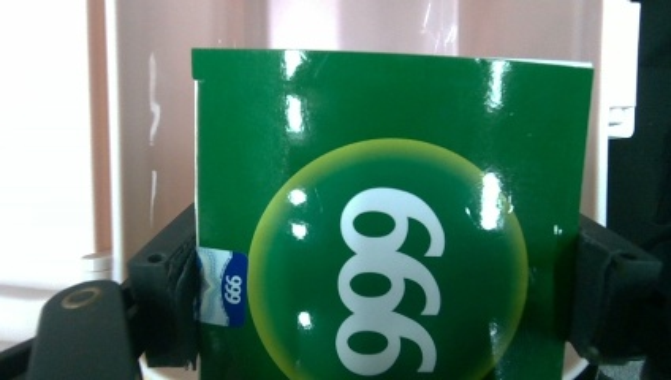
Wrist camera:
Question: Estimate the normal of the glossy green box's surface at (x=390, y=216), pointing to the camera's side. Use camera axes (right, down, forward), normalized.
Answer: (-0.02, 0.12, -0.99)

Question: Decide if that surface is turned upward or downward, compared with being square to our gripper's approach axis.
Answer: Upward.

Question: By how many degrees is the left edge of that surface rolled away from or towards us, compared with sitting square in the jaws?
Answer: 1° away from us.

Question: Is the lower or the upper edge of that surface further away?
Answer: The lower edge.

